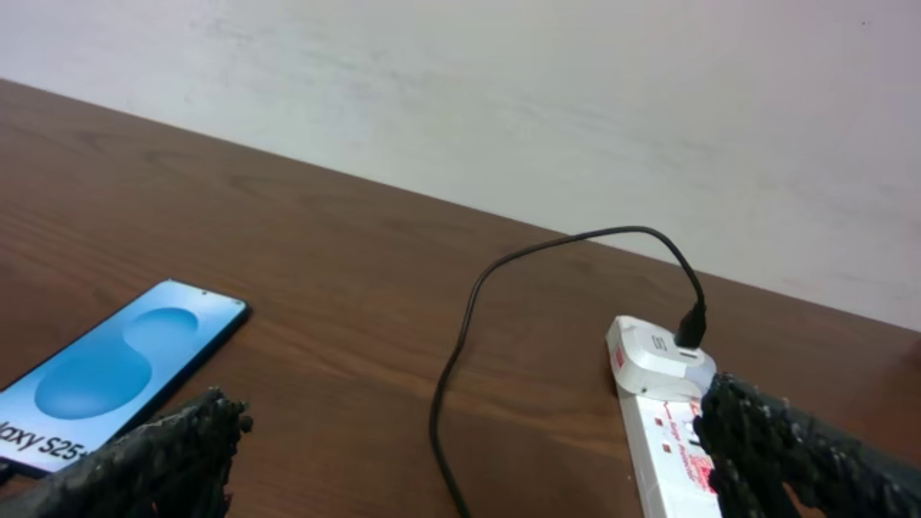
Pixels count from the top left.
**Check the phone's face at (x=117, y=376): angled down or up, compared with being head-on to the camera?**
Up

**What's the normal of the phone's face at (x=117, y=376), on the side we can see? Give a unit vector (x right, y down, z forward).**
[0.20, -0.85, -0.49]

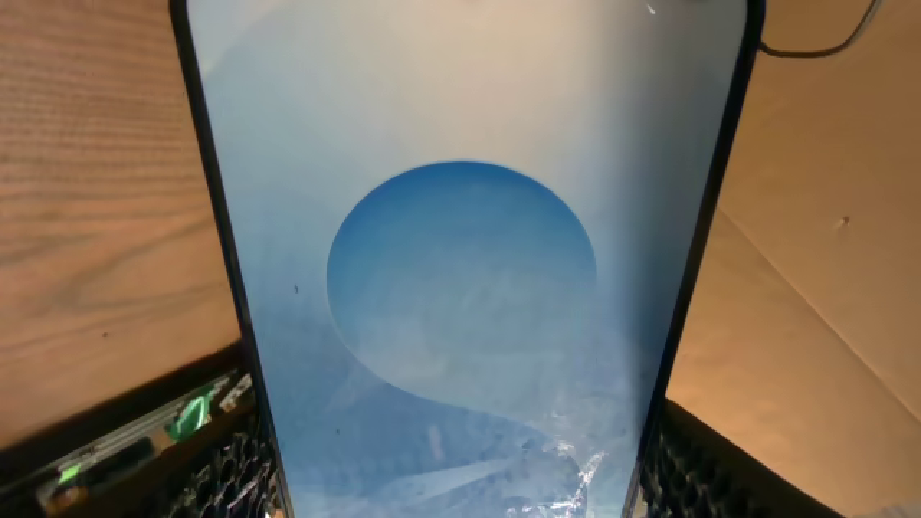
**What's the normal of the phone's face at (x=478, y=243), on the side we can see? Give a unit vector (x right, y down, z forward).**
[0.03, 0.38, -0.92]

